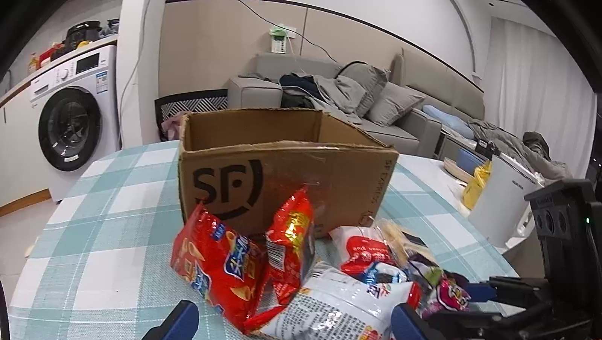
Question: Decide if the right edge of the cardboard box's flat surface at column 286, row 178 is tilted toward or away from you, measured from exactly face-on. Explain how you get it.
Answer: Normal (right, down, forward): x=0.37, y=0.45, z=-0.81
Result: away from me

